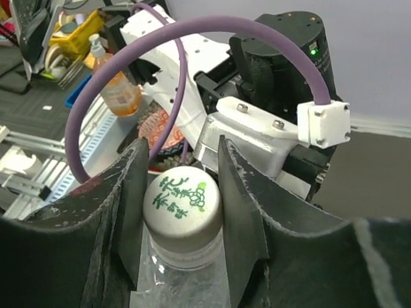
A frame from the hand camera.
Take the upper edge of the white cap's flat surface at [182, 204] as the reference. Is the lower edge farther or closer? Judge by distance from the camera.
Closer.
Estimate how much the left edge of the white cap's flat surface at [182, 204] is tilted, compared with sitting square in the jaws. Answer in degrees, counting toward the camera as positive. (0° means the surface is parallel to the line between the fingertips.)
-8
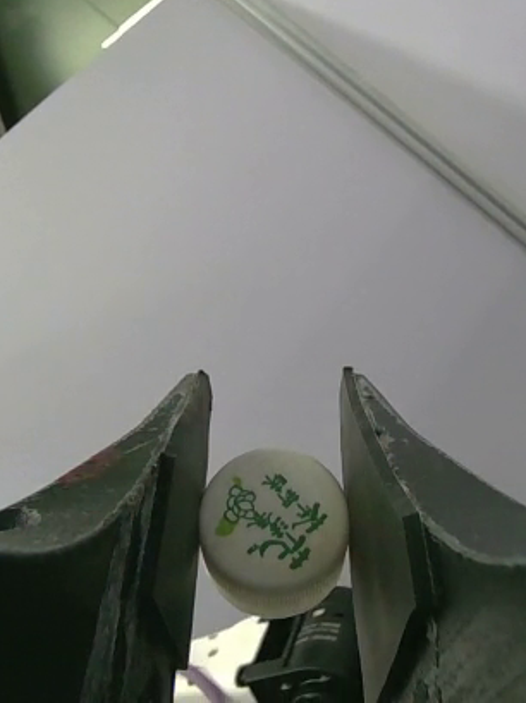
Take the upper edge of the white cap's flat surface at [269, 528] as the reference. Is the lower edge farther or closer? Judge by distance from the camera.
Closer.
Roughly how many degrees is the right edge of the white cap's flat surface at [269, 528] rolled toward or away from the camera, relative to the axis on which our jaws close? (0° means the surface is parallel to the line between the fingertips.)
0 degrees.
